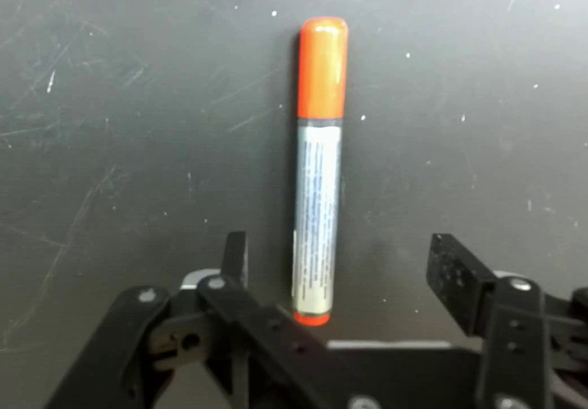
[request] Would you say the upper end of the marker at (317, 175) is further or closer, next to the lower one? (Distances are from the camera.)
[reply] Closer
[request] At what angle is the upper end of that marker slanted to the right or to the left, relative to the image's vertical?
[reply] 3° right
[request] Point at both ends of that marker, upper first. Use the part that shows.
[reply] (325, 17) and (310, 325)
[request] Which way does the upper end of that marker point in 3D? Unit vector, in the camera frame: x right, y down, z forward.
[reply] x=0.03, y=-0.95, z=-0.30
